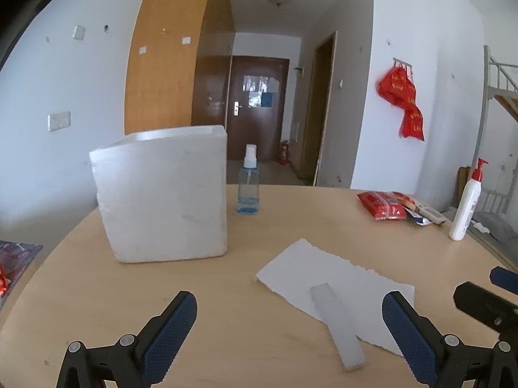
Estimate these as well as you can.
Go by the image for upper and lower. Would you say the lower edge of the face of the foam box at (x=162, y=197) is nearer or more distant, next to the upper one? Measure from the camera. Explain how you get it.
Normal (right, down, forward): x=0.19, y=0.37, z=-0.91
Result: More distant
